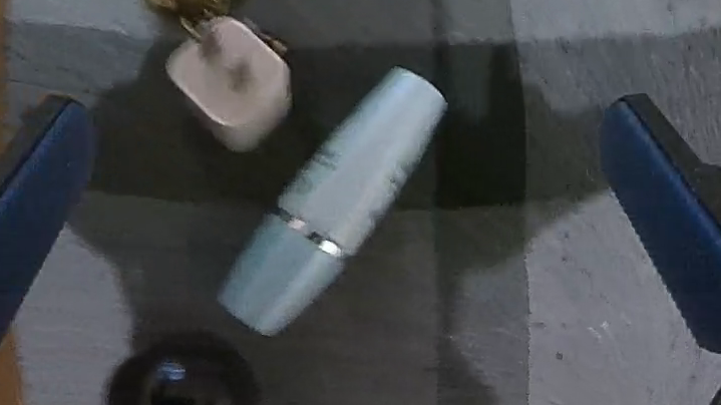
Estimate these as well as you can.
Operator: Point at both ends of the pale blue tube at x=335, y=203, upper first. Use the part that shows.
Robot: x=422, y=77 and x=244, y=325
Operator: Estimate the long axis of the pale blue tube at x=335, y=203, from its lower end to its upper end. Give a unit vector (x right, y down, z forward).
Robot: x=0.55, y=-0.82, z=0.14
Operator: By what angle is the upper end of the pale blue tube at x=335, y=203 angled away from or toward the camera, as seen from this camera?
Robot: 7° away
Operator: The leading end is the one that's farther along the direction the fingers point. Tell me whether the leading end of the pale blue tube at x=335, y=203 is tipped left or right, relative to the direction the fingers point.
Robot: Right
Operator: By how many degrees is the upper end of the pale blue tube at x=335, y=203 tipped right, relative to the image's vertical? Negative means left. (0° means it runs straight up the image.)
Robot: 36
